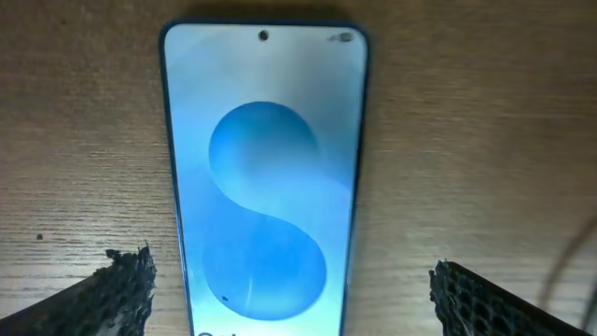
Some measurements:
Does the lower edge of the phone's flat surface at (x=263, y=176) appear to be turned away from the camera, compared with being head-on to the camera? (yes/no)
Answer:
Yes
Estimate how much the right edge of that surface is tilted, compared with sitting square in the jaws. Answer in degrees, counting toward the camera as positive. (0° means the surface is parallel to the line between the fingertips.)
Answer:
2
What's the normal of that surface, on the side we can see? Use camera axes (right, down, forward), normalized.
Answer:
(-0.04, 0.33, -0.94)
